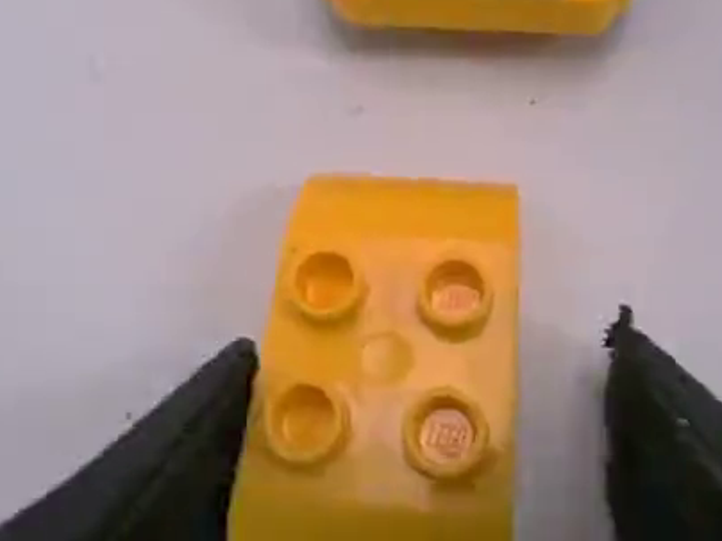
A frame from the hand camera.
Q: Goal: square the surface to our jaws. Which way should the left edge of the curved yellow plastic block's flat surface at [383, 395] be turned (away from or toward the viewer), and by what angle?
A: Turn it toward the viewer by 4 degrees.
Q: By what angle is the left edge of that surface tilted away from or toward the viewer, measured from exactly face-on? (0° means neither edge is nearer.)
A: Away by 8 degrees.
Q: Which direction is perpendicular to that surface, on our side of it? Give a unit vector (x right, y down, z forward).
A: [-0.16, -0.28, -0.95]
